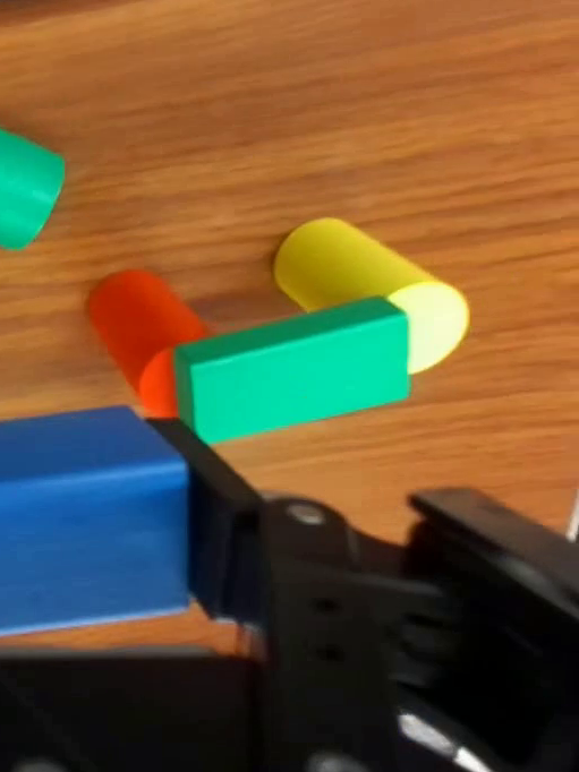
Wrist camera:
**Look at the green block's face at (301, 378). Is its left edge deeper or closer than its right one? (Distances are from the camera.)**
closer

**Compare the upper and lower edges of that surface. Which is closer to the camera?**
upper

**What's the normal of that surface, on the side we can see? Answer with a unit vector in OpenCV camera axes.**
x=0.43, y=0.47, z=-0.77

